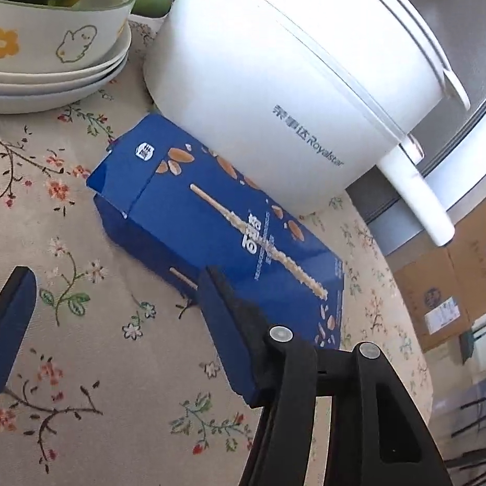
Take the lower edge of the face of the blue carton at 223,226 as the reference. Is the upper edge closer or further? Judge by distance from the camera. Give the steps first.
Normal (right, down, forward): (0.66, -0.44, -0.61)
Result: Further
